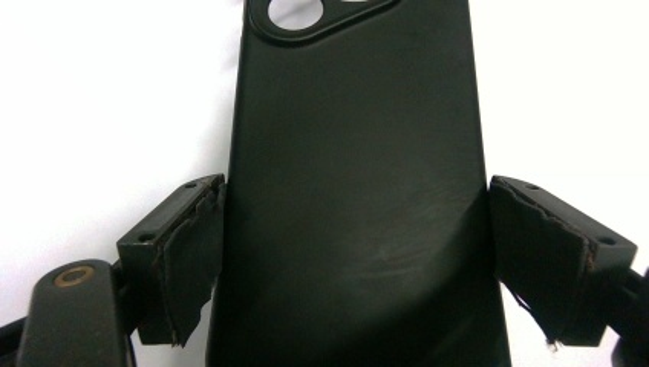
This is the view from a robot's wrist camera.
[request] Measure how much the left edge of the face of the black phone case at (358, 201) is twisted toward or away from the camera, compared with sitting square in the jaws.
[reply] 3° away from the camera
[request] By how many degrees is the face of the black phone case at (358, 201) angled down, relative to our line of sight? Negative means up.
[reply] -12
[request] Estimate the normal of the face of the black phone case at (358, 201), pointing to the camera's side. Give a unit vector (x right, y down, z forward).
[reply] [-0.05, -0.26, -0.97]
